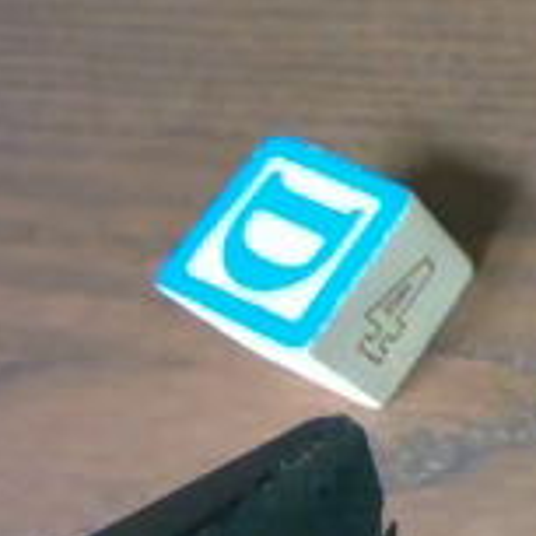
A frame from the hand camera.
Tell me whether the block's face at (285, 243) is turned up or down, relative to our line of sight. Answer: up
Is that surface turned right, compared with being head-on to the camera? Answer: no
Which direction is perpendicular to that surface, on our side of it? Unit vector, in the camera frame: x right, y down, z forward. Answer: [-0.44, -0.41, -0.80]
